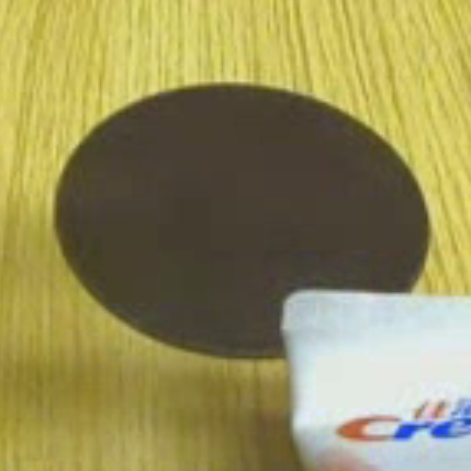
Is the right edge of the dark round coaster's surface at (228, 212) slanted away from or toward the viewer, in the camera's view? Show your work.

Normal (right, down, forward): x=0.11, y=-0.62, z=-0.78
Result: Away.

